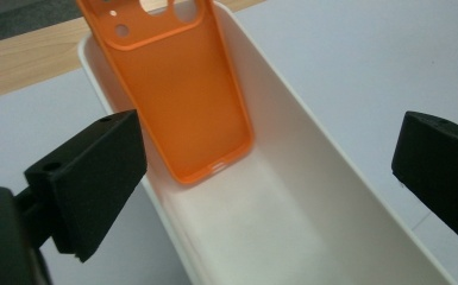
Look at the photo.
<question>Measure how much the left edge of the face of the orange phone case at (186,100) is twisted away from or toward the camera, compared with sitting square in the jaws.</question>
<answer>29° toward the camera</answer>
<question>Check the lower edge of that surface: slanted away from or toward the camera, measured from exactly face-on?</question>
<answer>Away from the camera</answer>
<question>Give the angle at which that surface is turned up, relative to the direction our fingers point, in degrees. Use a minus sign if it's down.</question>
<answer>-6</answer>
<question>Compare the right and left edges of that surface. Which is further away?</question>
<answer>The right edge</answer>
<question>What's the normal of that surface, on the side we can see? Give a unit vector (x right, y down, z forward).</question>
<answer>(0.41, 0.35, -0.84)</answer>
